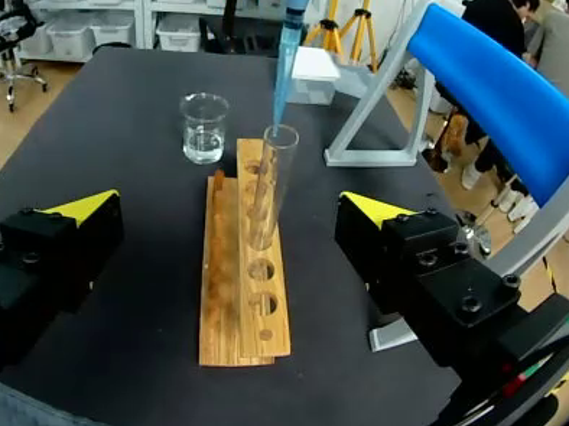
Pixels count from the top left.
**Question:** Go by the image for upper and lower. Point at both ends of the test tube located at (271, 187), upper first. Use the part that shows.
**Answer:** (285, 125) and (256, 249)

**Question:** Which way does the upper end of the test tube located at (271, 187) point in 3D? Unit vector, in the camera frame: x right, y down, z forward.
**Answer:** (0.17, -0.55, -0.82)

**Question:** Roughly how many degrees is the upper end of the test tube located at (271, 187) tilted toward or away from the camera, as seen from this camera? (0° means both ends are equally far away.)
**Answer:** Toward the camera by 54 degrees

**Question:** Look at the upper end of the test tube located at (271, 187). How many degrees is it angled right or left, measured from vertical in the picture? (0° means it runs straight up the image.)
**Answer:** Right by 13 degrees

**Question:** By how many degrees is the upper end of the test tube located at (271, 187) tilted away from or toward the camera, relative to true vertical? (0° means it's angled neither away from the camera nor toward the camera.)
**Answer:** Toward the camera by 2 degrees

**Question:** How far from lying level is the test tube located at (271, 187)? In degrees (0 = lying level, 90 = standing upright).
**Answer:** 88 degrees

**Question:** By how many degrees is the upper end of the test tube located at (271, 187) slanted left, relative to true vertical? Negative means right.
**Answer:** 1

